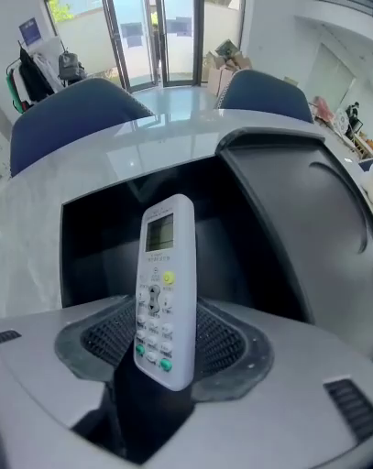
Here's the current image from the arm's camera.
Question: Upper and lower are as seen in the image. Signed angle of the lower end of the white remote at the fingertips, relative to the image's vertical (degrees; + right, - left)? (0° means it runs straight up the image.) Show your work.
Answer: Ends: lower (160, 390); upper (169, 194)
Result: -3

